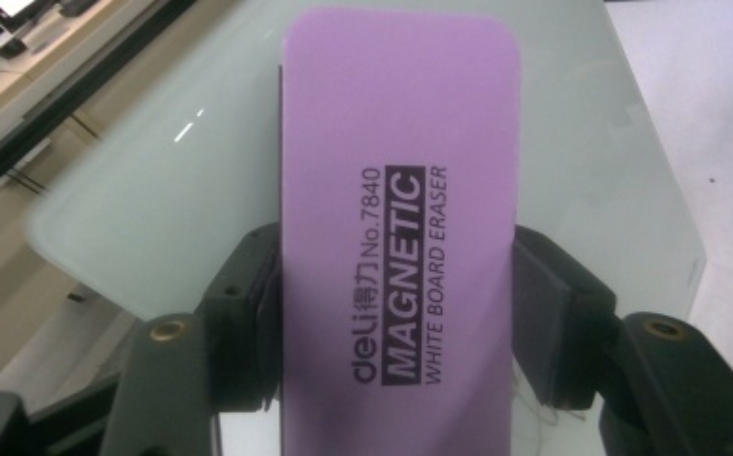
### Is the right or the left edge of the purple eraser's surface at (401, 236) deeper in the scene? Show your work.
Normal (right, down, forward): (0.13, 0.05, -0.99)
Result: right

